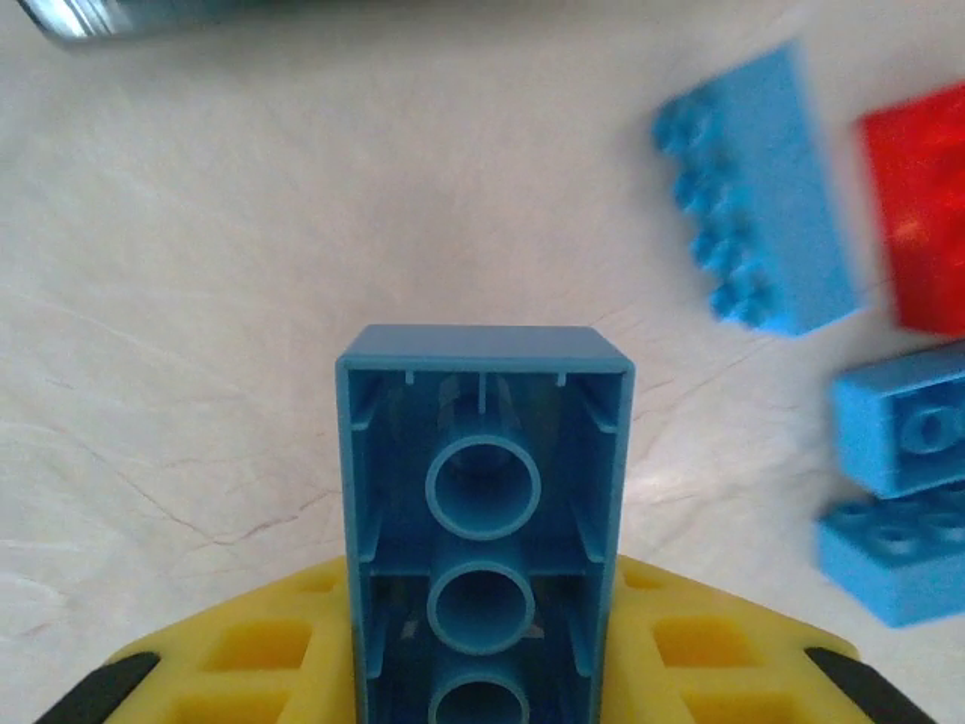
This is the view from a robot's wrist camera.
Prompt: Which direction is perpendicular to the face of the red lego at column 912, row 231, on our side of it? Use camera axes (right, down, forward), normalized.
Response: (-0.93, 0.35, -0.04)

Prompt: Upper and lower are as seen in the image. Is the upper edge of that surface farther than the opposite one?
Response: No.

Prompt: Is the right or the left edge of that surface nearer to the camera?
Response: Right.

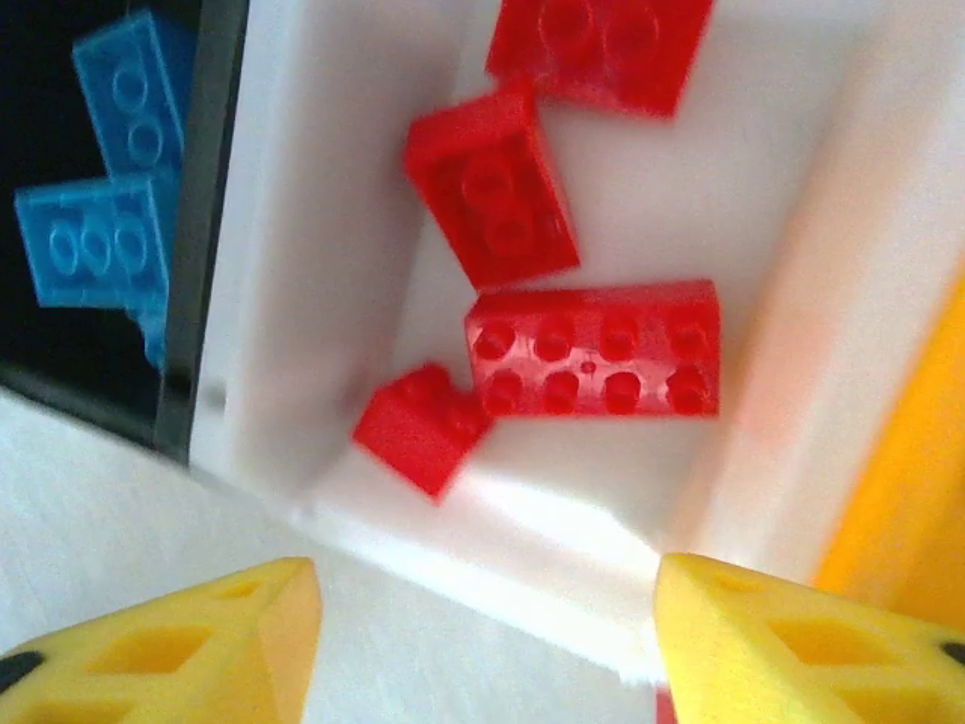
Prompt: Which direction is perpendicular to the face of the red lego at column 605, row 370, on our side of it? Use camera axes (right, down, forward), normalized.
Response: (-0.23, 0.17, -0.96)

